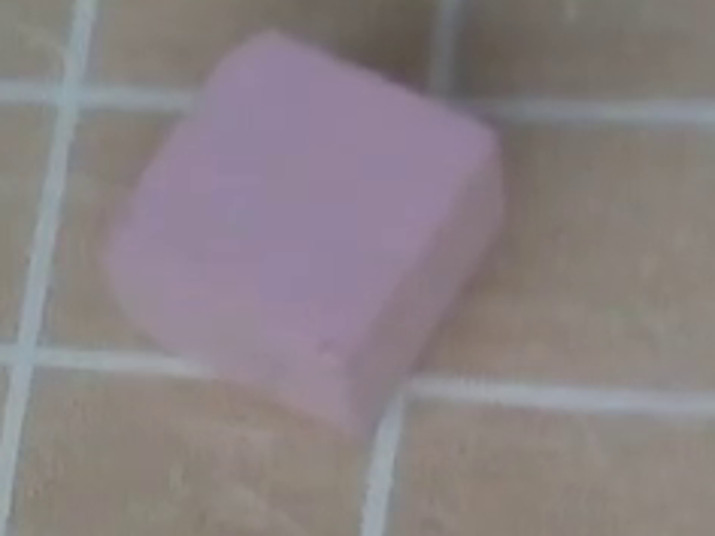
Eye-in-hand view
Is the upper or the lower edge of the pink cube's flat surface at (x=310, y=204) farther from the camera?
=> the upper edge
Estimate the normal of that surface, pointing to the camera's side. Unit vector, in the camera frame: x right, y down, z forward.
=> (-0.08, -0.32, -0.94)
